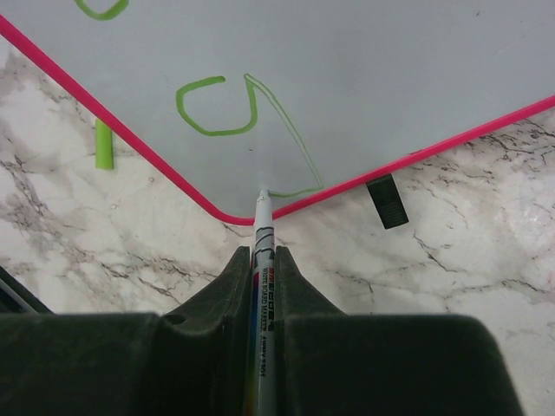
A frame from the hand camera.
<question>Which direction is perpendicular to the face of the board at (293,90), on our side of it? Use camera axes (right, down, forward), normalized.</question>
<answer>[0.07, 0.67, -0.74]</answer>
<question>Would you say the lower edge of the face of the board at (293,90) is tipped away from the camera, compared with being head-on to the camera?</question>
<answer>yes</answer>
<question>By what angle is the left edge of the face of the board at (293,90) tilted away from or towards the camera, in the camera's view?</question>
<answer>towards by 7 degrees</answer>
